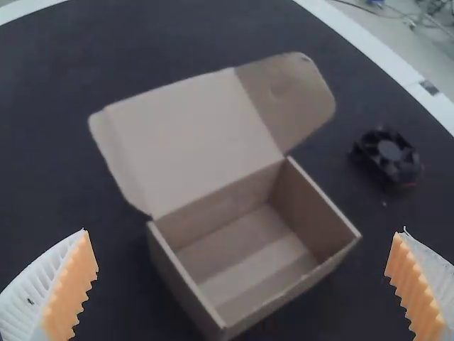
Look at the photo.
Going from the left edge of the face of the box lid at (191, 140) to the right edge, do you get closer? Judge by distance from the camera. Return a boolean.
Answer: false
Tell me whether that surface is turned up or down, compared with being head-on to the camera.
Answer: up
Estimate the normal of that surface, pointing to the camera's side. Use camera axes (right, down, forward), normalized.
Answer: x=0.39, y=-0.30, z=-0.87
